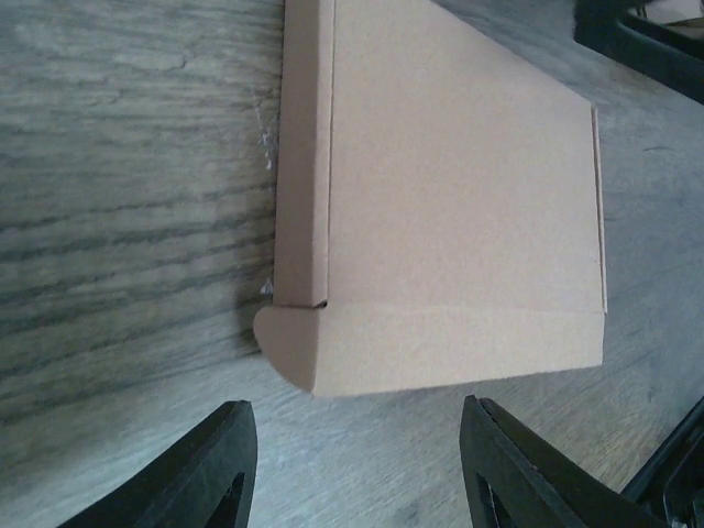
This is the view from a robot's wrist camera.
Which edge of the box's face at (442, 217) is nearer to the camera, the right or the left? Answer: The left edge
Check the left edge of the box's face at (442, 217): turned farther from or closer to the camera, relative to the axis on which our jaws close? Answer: Closer to the camera
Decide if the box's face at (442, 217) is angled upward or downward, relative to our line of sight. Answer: Upward
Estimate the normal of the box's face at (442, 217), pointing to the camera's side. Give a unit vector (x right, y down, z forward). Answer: [0.57, -0.09, -0.82]
